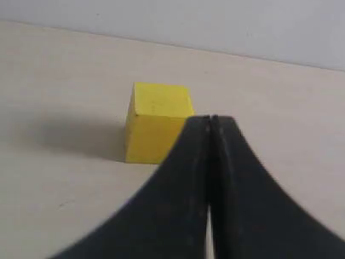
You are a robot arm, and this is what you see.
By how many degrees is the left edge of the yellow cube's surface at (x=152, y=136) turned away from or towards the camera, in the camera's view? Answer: towards by 5°
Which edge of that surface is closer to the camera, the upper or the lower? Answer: upper
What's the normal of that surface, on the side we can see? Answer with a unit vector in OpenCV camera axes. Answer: (0.11, 0.64, -0.76)
